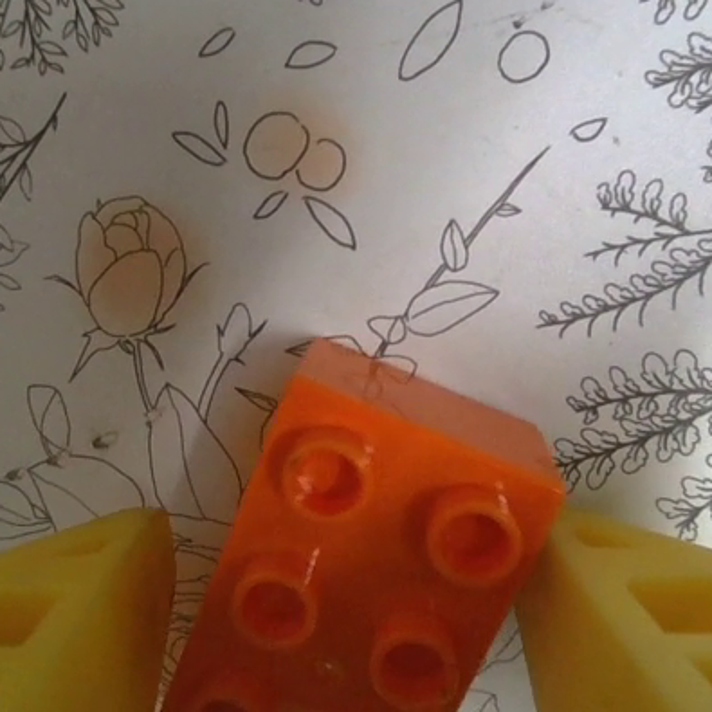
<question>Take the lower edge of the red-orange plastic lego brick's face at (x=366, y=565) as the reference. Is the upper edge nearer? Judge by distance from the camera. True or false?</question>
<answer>True</answer>
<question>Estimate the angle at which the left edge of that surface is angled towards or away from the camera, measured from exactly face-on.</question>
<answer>Away by 5°</answer>
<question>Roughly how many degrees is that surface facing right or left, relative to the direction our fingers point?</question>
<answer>Left by 7°</answer>
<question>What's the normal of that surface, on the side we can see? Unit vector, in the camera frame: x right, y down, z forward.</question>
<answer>[-0.09, 0.25, -0.96]</answer>
